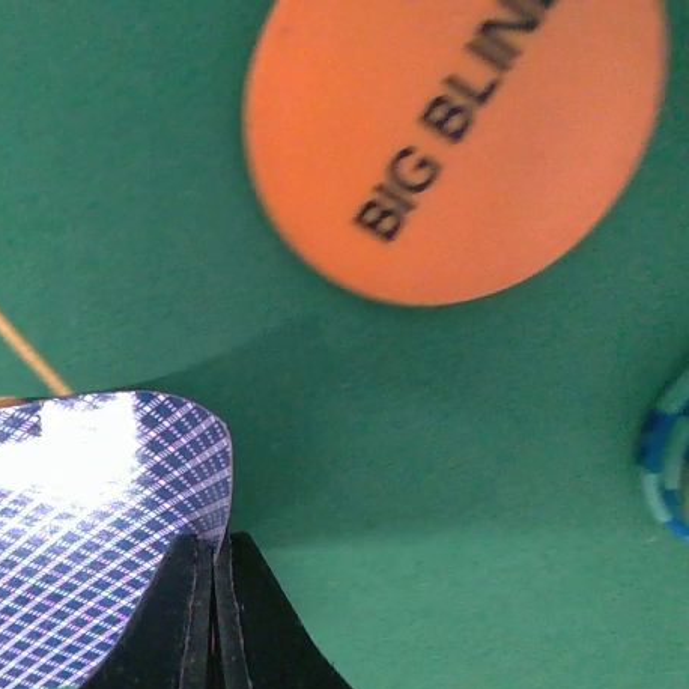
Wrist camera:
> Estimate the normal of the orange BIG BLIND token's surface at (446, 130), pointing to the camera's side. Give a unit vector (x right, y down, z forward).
x=0.17, y=0.36, z=-0.92
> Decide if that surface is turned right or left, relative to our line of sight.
Right.
